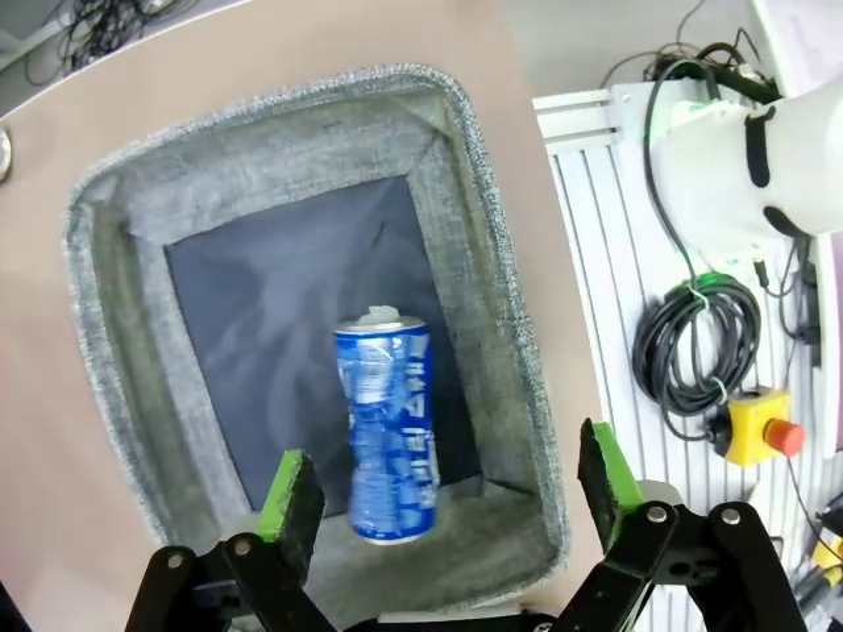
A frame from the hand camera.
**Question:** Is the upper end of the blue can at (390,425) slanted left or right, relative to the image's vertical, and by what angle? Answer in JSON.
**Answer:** {"direction": "left", "degrees": 4}

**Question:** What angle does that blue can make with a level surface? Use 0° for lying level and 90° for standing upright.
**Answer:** 2 degrees

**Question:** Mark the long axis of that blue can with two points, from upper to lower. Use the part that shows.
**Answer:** (384,307) and (398,543)

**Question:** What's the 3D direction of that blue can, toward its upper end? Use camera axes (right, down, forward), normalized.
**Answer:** [-0.04, -1.00, -0.06]

